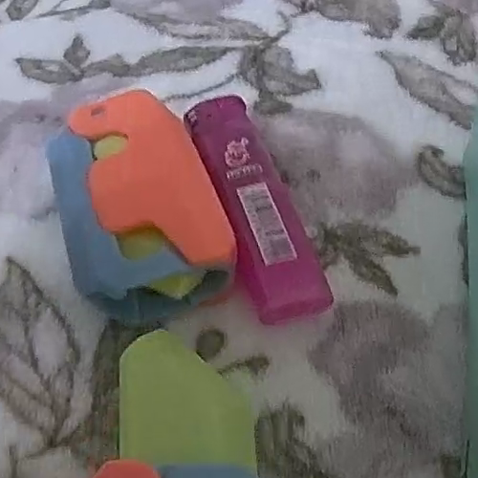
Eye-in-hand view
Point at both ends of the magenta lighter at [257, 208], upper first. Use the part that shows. [211, 98] and [300, 319]
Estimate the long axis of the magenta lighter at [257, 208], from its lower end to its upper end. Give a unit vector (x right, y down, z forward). (-0.27, -0.77, 0.57)
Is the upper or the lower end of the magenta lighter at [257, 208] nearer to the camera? the lower end
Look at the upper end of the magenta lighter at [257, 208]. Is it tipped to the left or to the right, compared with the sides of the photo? to the left
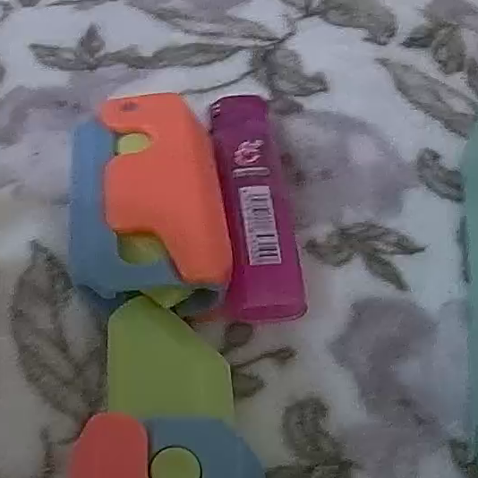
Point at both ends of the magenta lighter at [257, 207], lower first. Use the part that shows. [275, 321] and [235, 95]
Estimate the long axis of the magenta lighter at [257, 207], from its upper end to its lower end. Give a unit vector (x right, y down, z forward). (0.11, 0.83, -0.55)
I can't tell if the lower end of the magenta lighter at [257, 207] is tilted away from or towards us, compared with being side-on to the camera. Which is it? towards us
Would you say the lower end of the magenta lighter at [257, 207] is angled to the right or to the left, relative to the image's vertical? to the right
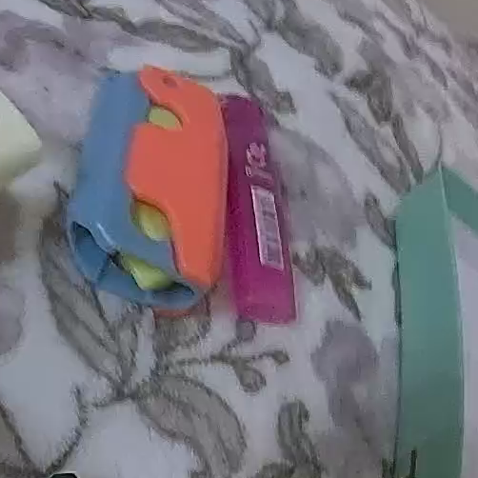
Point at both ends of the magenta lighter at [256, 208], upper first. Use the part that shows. [239, 94] and [263, 323]
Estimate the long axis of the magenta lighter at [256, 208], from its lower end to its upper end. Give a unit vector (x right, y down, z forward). (-0.04, -0.83, 0.55)
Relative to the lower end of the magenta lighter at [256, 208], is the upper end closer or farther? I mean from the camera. farther
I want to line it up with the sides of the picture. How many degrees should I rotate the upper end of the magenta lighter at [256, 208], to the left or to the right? turn it 6 deg to the right
